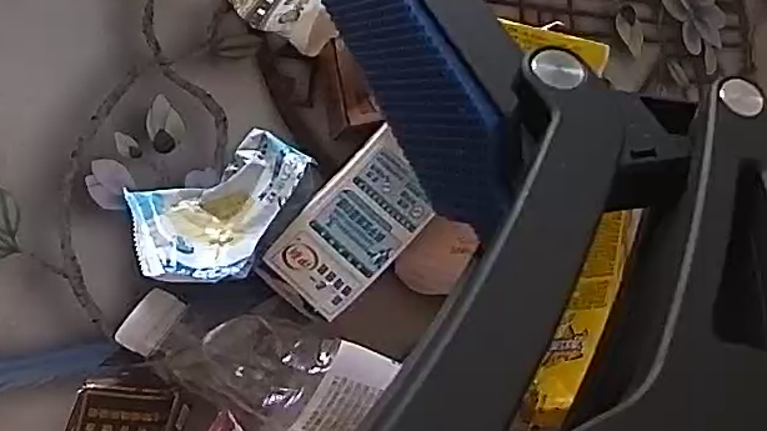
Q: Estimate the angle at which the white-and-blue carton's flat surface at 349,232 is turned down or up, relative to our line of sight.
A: Up by 5°.
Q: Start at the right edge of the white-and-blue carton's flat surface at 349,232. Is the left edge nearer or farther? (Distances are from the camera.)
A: Nearer.
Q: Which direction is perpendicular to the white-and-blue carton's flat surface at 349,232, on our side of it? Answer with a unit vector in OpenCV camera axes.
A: (0.28, -0.11, -0.95)
